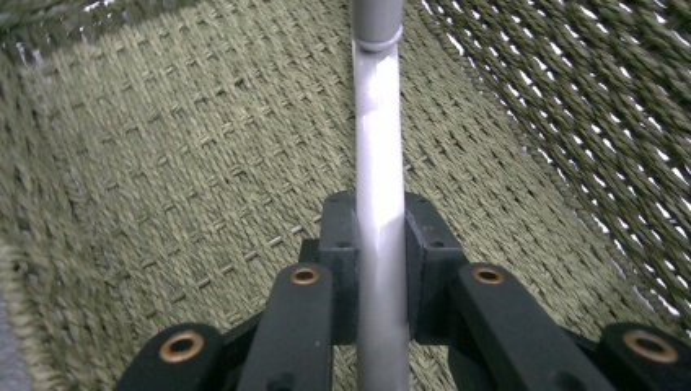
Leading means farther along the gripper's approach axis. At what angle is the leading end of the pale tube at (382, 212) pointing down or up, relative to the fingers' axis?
61° up
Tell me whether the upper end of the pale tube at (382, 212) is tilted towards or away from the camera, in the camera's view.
away from the camera
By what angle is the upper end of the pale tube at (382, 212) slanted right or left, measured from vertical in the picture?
2° left
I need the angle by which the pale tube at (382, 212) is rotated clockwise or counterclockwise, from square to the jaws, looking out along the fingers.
1° counterclockwise
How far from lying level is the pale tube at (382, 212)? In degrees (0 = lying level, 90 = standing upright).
8°
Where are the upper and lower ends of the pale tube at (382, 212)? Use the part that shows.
(377, 41) and (387, 390)
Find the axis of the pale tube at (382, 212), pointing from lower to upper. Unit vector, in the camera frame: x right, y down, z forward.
(-0.01, -0.98, 0.20)
